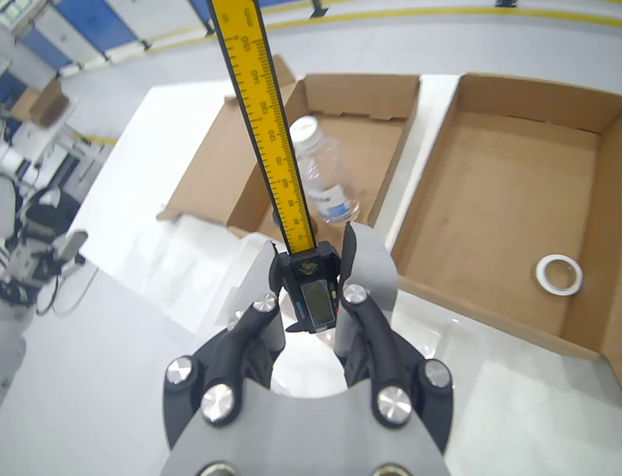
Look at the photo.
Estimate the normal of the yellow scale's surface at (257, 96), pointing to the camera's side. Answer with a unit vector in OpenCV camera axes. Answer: (0.21, 0.47, -0.86)
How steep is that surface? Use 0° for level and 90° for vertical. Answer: 58°
